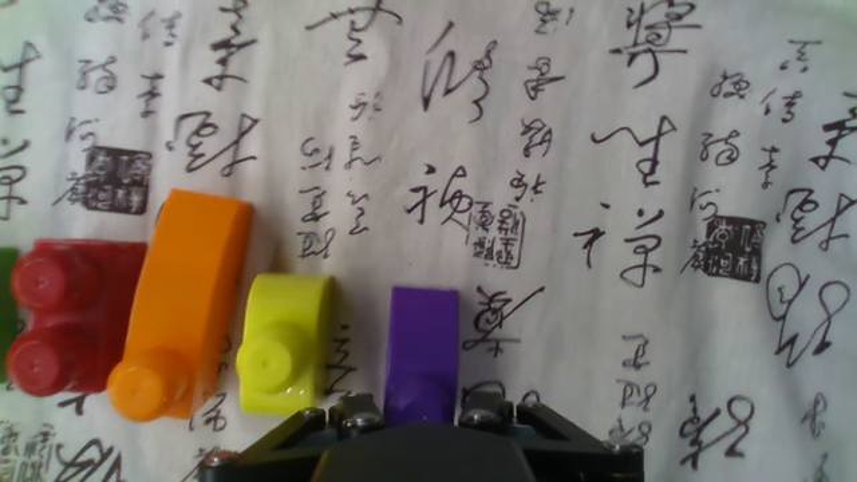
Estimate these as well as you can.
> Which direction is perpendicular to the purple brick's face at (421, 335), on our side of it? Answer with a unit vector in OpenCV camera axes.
x=0.02, y=-0.46, z=-0.89
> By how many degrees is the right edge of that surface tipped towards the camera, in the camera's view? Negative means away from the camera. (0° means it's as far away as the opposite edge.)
0
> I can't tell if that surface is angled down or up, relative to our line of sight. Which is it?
up
